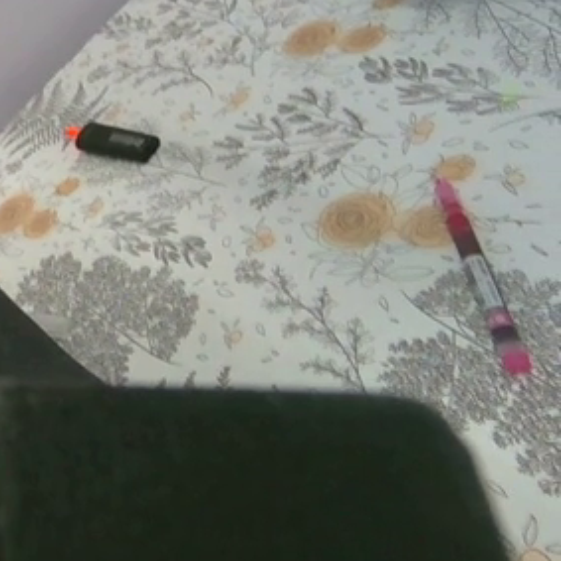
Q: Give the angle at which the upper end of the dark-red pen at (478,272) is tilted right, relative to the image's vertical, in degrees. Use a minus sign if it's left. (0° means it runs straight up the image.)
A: -23
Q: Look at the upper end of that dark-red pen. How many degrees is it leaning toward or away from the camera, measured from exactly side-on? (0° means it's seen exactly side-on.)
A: 39 deg away
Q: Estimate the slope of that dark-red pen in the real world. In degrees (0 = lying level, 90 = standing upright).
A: 0 deg
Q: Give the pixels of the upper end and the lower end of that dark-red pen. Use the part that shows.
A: (439,177) and (522,374)
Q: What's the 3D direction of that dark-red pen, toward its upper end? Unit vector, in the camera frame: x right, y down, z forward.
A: (-0.10, -0.76, 0.64)
